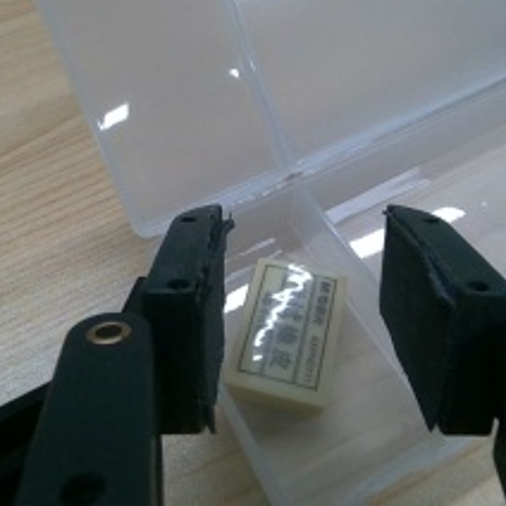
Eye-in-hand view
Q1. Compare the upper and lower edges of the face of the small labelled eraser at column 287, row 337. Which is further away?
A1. The upper edge

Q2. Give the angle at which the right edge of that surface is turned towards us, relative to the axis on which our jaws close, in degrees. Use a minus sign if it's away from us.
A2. 0

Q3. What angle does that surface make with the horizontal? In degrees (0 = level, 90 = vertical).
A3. 2 degrees

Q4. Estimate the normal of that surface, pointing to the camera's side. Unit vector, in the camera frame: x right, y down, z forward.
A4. [0.00, -0.46, -0.89]

